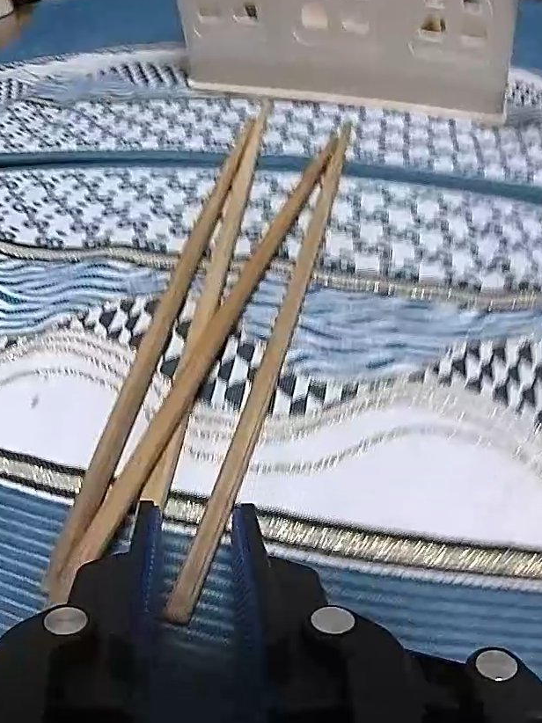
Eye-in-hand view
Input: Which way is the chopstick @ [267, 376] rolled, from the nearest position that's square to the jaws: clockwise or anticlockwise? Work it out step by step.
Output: Ends: upper [347, 127]; lower [174, 622]
Axis, lower to upper (right, down, forward): (0.27, -0.78, 0.57)
Fingers: (-0.15, -0.22, 0.97)
Result: Clockwise
